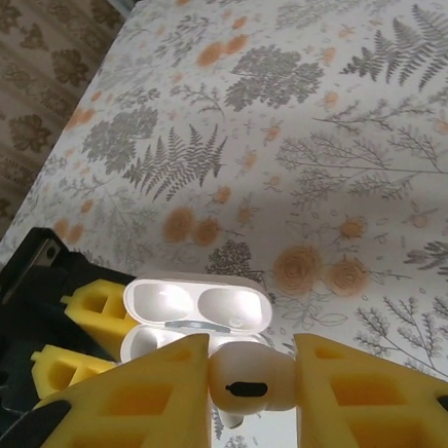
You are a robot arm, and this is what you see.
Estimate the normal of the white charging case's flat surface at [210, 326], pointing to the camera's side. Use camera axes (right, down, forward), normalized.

(-0.26, 0.28, -0.93)

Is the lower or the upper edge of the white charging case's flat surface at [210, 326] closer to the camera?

The upper edge

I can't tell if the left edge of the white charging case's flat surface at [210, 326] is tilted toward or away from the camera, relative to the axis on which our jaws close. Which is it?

Away from the camera

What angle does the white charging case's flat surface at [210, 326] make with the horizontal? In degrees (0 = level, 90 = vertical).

45 degrees

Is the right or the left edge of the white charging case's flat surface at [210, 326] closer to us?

The right edge

